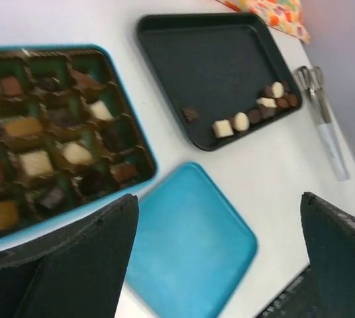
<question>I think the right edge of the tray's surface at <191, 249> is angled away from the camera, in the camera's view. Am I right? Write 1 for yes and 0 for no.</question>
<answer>1</answer>
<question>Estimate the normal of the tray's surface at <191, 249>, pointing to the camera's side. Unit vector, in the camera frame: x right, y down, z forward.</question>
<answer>x=0.47, y=-0.28, z=-0.84</answer>
